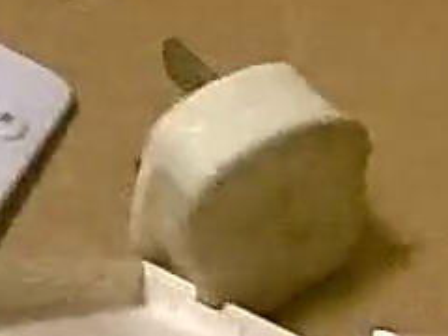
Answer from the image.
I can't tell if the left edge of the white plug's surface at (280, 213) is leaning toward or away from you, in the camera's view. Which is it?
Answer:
Toward me.
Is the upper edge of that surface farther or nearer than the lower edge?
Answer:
Nearer.
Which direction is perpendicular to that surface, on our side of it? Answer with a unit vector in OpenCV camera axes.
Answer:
(0.58, 0.51, -0.63)
